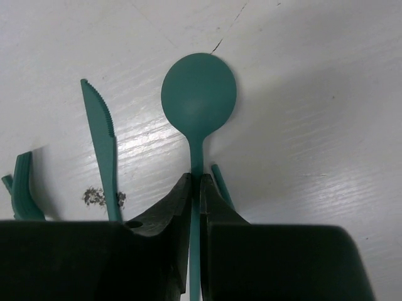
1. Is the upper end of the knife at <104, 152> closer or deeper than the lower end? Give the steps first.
Ends: upper <92, 78>; lower <116, 223>
Axis, lower to upper (right, down, forward): (-0.09, -0.98, -0.20)
Result: closer
